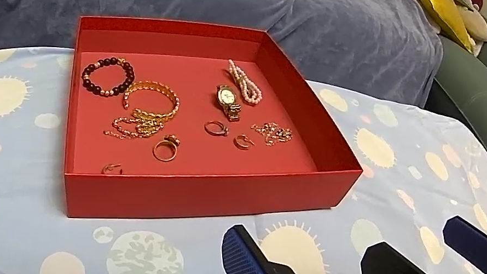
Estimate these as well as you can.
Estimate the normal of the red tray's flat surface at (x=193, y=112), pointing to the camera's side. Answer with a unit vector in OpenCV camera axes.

[0.33, -0.70, -0.63]

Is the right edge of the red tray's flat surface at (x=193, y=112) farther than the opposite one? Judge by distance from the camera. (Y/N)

Y

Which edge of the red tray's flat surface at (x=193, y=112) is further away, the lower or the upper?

the upper edge

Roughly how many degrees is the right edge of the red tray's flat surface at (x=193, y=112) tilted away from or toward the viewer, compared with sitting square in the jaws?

1° away from the viewer

